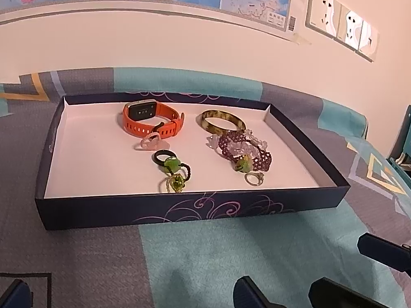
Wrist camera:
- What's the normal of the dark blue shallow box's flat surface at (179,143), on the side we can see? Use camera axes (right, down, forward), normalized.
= [0.23, -0.81, -0.54]
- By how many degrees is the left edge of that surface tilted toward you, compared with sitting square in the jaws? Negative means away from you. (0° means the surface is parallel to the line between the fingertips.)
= 2
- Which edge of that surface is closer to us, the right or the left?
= Left
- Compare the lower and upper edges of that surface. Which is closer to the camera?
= Lower
